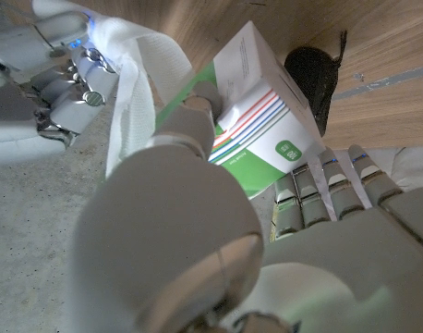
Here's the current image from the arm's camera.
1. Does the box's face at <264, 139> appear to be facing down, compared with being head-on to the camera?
yes
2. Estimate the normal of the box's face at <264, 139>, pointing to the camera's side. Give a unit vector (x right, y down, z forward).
[-0.02, 0.73, -0.69]
